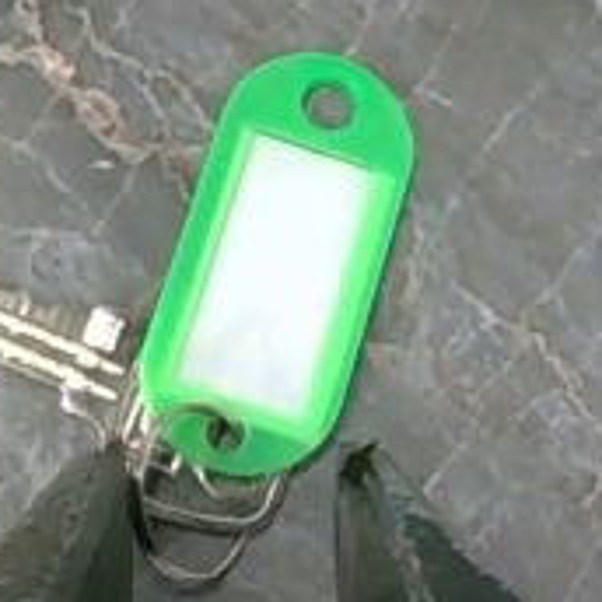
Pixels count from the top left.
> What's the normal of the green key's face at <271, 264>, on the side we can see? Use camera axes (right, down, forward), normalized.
x=0.16, y=-0.25, z=-0.95
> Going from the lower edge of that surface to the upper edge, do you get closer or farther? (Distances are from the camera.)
farther
